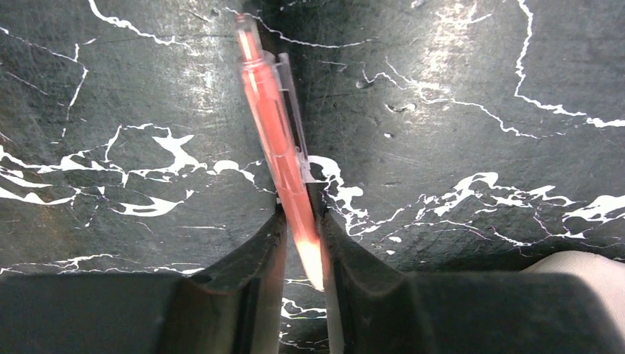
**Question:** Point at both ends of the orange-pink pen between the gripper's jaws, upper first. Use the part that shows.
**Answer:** (242, 14) and (320, 290)

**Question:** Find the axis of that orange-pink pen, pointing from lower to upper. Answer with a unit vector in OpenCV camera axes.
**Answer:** x=-0.17, y=-0.76, z=-0.63

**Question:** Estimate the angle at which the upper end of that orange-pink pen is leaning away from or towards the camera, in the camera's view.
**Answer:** towards by 42°

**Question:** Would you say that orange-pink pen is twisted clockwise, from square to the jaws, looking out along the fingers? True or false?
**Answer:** false

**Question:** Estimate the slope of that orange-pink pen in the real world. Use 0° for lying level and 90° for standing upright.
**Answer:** 4°

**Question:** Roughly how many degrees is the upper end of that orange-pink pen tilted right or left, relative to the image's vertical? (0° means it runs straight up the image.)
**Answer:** left by 16°

